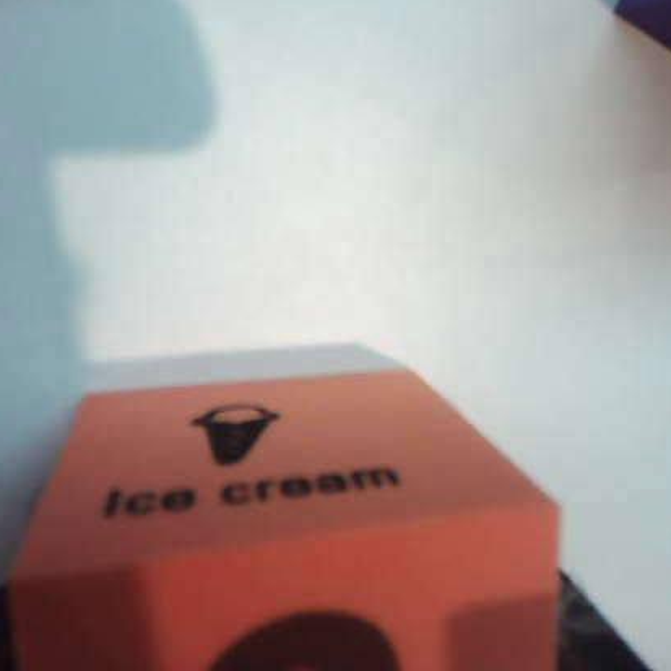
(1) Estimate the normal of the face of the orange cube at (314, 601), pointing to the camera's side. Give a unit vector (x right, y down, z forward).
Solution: [0.19, 0.26, -0.95]
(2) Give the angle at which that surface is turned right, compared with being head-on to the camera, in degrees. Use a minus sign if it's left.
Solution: 12
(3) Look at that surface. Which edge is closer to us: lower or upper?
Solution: the upper edge
